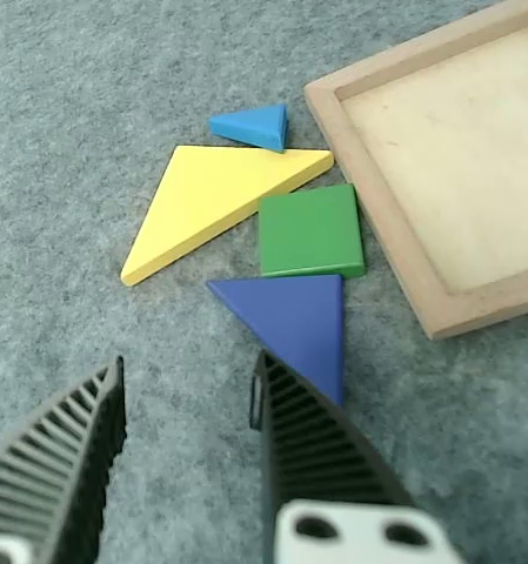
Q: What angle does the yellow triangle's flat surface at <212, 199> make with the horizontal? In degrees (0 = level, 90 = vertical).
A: 2 deg
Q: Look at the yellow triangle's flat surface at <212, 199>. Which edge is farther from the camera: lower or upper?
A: Upper
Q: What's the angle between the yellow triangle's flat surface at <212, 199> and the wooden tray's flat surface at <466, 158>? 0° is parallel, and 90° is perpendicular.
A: 2 deg
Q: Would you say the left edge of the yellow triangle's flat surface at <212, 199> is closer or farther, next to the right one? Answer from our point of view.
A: Farther
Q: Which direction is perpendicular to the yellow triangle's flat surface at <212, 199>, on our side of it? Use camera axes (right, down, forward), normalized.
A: (-0.19, -0.47, -0.86)
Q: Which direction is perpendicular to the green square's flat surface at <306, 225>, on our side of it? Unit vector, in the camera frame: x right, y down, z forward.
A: (-0.21, -0.48, -0.85)
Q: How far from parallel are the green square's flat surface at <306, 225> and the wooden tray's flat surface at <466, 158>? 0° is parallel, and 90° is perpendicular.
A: 3 deg
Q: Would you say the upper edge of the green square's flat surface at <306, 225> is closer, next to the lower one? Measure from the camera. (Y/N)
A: N
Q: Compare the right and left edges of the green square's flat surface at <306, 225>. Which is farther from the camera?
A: Left
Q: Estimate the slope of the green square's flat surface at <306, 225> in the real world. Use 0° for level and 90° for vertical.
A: 2 deg
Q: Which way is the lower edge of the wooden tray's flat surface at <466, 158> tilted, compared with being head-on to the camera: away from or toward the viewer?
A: Toward
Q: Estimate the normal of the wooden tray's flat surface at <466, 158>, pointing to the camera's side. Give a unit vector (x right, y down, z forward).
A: (-0.19, -0.43, -0.88)
